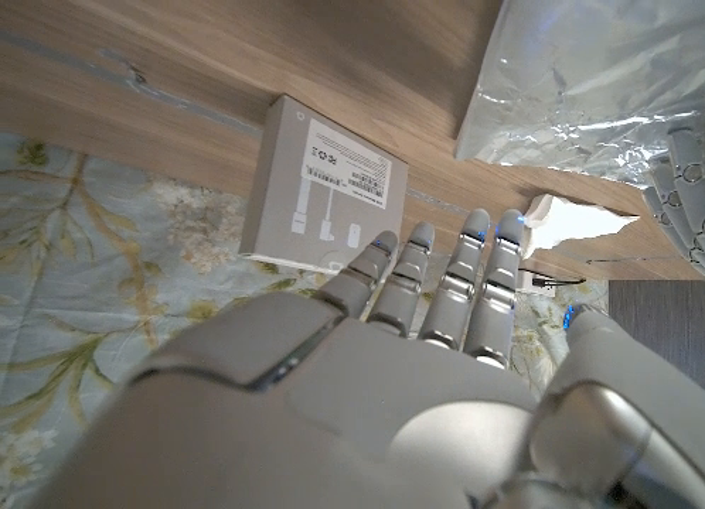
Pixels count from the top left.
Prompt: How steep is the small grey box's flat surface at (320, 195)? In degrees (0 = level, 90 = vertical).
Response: 89°

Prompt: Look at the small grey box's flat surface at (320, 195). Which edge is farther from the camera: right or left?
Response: right

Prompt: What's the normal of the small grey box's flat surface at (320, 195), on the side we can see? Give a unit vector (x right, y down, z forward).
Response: [0.48, -0.05, -0.87]

